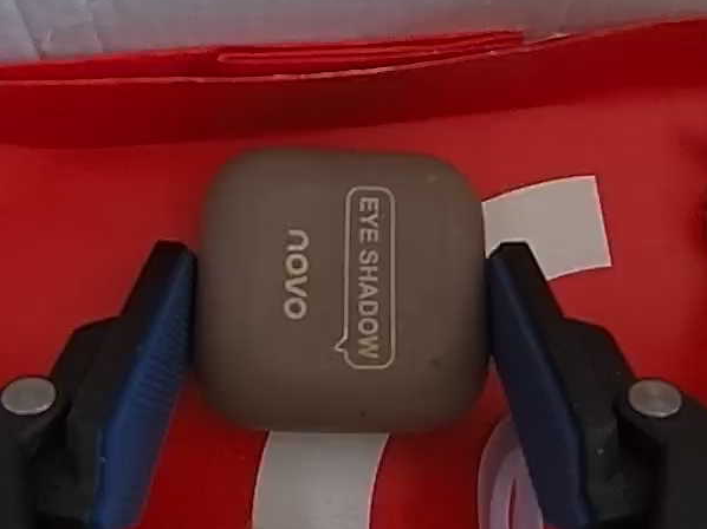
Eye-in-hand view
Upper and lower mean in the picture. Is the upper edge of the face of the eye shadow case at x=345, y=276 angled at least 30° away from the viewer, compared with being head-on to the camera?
no

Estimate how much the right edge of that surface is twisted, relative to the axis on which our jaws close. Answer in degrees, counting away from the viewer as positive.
3

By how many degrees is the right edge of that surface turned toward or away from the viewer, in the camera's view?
away by 4°

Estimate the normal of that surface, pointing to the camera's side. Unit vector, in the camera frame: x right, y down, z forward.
(0.08, -0.32, -0.94)

